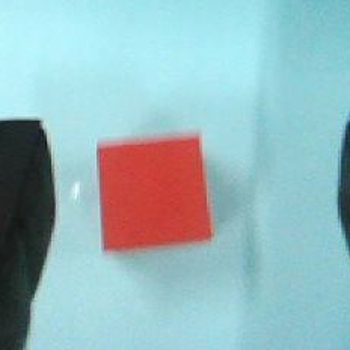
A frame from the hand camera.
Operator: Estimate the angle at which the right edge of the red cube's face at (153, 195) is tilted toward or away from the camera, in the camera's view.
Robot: Away from the camera by 1°.
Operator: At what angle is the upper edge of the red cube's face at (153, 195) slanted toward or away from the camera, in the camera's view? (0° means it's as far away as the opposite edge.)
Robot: Away from the camera by 7°.
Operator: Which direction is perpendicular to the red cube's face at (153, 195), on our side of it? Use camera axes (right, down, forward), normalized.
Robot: (0.04, -0.15, -0.99)
